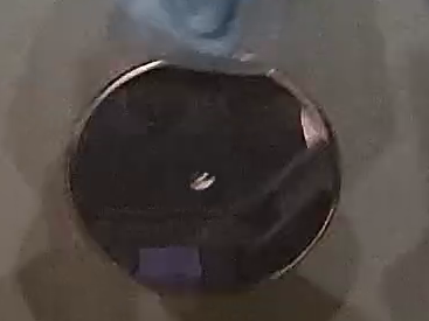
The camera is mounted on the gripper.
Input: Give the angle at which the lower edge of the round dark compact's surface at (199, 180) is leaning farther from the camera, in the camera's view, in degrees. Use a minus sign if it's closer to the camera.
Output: 7
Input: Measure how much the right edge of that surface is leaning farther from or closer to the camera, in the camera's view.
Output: 4 degrees farther from the camera.
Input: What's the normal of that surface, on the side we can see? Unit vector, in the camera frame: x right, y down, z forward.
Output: x=0.09, y=0.10, z=-0.99
